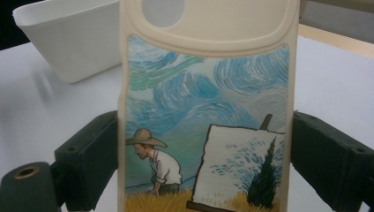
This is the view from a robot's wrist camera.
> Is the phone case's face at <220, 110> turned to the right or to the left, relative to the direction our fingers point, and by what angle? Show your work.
Normal (right, down, forward): x=0.04, y=0.02, z=-1.00
Fingers: x=-0.01, y=-0.31, z=0.95
Result: 2° to the right.
